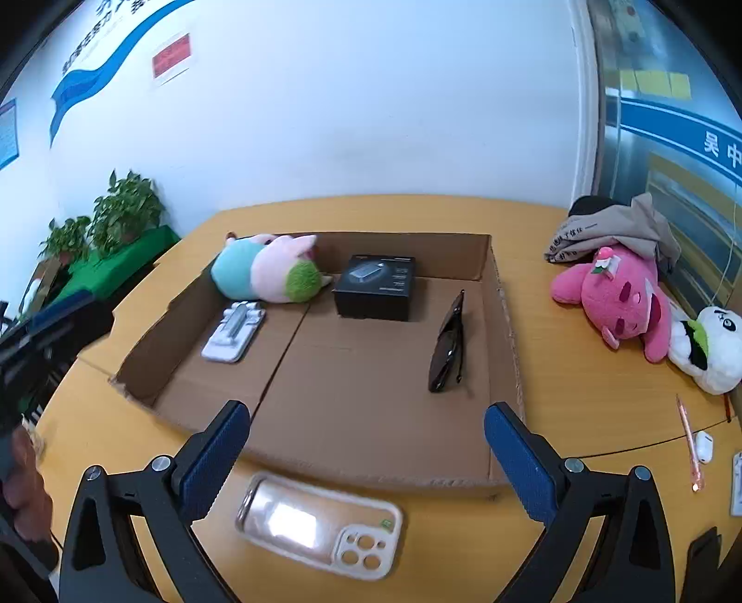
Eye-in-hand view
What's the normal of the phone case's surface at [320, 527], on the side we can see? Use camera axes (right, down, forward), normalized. (-0.10, -0.78, -0.62)
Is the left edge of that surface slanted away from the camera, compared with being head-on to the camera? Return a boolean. true
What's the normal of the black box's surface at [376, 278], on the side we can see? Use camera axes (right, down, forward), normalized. (-0.08, -0.77, -0.63)
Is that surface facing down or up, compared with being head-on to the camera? up
